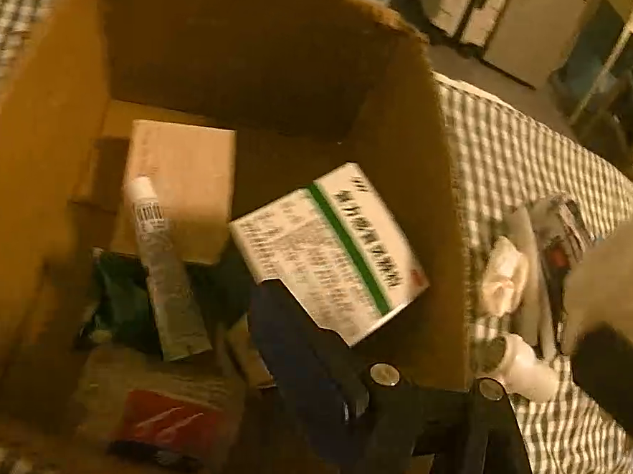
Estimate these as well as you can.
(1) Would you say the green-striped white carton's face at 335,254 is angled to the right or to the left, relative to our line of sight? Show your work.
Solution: Normal (right, down, forward): [0.37, -0.39, -0.85]
Result: To the right.
